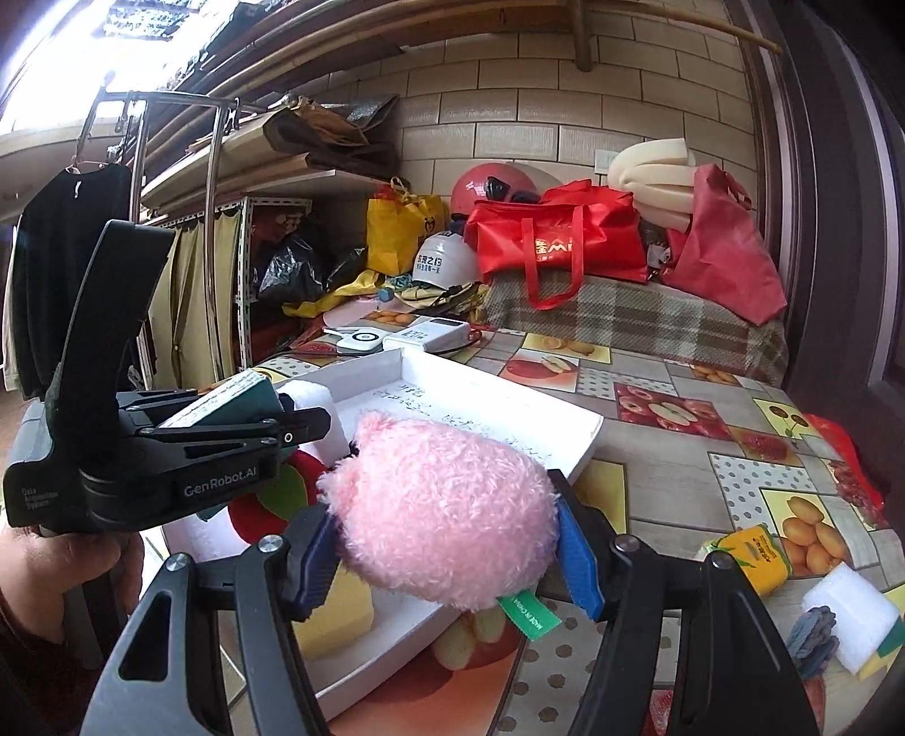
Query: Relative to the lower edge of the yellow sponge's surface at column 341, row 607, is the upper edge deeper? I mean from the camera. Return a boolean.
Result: True
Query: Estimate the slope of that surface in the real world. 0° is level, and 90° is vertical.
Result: 14 deg
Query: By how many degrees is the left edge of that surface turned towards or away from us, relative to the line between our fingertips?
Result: 17 deg towards us
